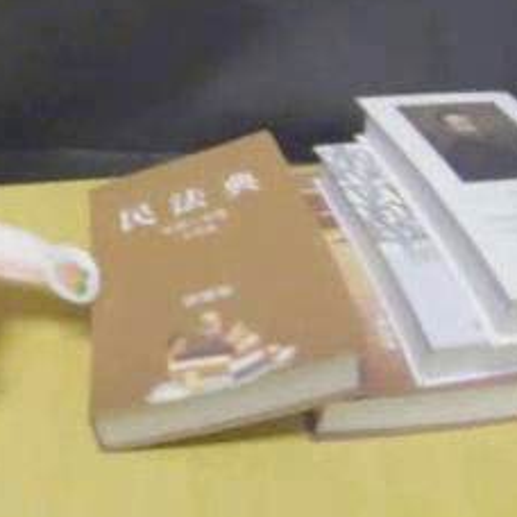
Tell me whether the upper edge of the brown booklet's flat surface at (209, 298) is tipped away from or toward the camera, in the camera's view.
Away from the camera.
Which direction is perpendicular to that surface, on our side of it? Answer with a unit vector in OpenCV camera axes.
x=-0.23, y=-0.75, z=-0.62
